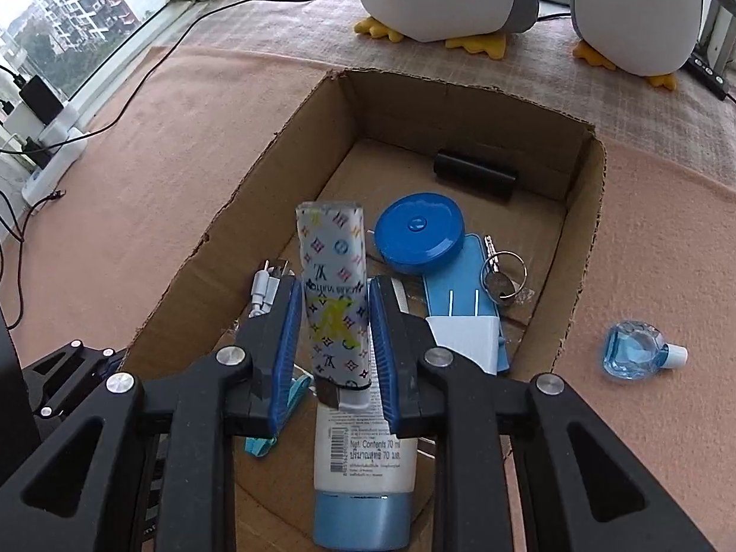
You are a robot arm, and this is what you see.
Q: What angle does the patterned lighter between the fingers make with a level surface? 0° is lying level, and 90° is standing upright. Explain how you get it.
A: Ends: upper (331, 201); lower (344, 408)
Axis, lower to upper (right, down, forward): [-0.06, -0.99, -0.13]
Up: [-0.21, -0.33, -0.92]
Result: 27 degrees.
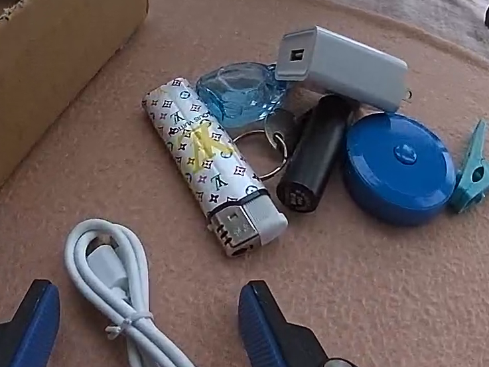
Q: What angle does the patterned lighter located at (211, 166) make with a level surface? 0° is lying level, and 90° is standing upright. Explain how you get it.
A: Ends: upper (157, 87); lower (263, 247)
Axis, lower to upper (right, down, forward): [-0.50, -0.73, 0.46]
Up: [0.09, -0.58, -0.81]
Result: 0 degrees.
